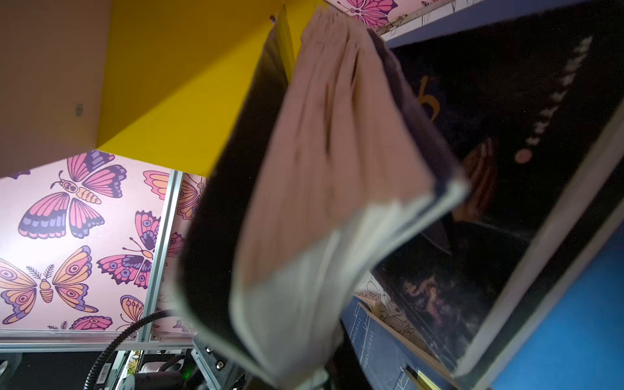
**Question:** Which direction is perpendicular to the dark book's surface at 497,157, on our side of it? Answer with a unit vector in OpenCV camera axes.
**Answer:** x=-0.88, y=-0.11, z=-0.46

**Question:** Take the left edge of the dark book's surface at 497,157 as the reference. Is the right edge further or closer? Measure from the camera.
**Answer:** Closer

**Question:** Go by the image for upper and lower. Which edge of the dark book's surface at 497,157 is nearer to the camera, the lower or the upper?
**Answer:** The lower edge

